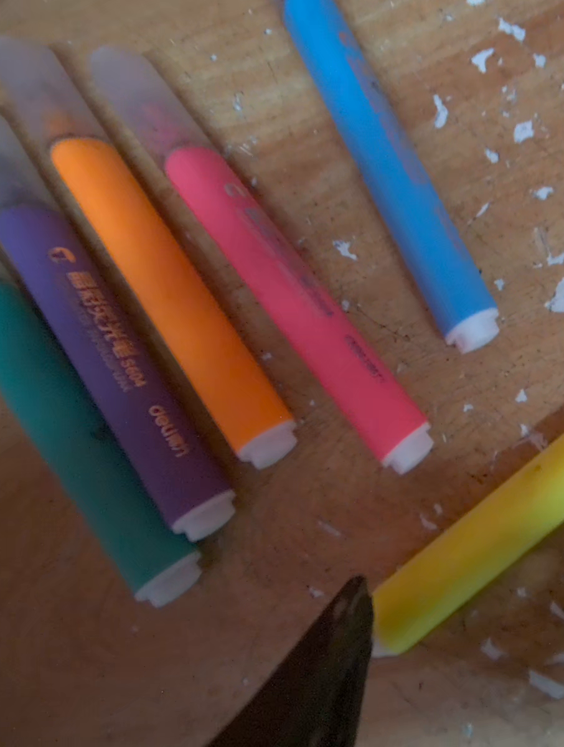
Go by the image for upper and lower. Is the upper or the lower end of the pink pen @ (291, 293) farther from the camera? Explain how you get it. Ends: upper (104, 46); lower (419, 461)
Axis, lower to upper (right, down, forward): (-0.54, -0.76, 0.36)
Result: upper
